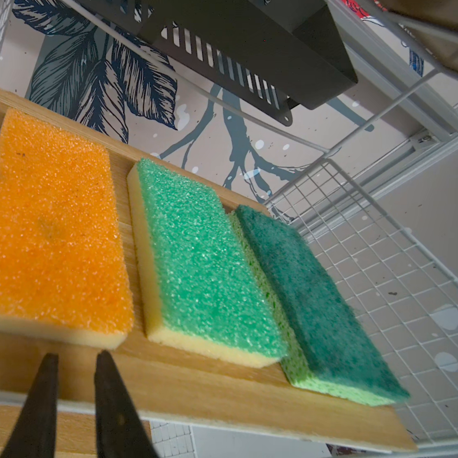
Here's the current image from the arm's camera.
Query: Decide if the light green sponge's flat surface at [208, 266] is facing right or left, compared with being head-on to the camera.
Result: right
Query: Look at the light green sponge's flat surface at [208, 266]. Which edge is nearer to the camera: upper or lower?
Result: lower
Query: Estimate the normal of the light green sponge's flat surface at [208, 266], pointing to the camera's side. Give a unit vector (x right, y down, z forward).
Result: x=0.68, y=-0.60, z=-0.42
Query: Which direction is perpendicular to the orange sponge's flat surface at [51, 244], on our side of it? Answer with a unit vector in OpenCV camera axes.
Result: x=0.68, y=-0.58, z=-0.46
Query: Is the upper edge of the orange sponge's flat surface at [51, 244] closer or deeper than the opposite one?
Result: deeper
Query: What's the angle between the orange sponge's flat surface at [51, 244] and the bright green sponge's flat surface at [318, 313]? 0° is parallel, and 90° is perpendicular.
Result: 2 deg
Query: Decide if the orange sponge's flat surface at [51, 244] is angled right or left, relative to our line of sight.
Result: right
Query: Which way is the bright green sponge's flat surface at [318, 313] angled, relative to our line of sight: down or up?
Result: up
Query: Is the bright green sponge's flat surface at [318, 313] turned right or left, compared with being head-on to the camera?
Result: right
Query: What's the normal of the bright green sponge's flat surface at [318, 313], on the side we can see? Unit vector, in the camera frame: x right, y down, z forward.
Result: x=0.67, y=-0.60, z=-0.43
